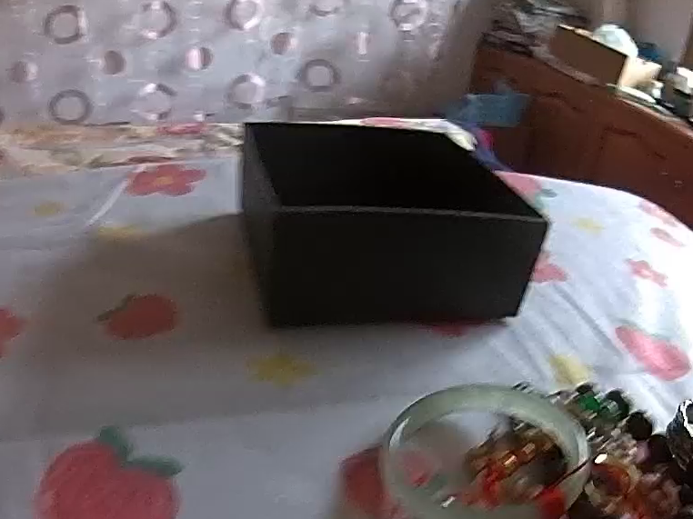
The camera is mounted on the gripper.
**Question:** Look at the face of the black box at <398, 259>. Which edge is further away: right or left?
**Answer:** The right edge

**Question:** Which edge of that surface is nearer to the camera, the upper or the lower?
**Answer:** The upper edge

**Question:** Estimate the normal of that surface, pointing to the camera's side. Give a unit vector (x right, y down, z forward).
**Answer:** x=0.24, y=0.50, z=-0.83

